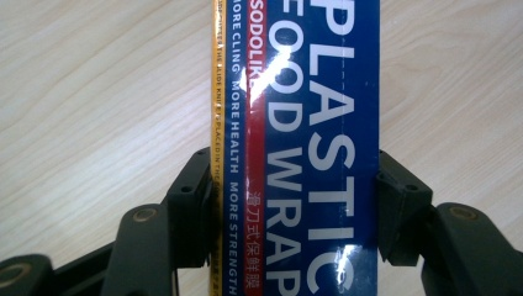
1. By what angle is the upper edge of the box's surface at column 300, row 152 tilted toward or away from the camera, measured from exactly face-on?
1° away from the camera.
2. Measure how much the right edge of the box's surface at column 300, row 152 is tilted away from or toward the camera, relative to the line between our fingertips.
6° away from the camera.
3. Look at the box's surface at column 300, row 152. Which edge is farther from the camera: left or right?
The right edge.
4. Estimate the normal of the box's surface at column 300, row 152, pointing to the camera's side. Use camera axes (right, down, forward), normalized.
x=0.11, y=-0.03, z=-0.99
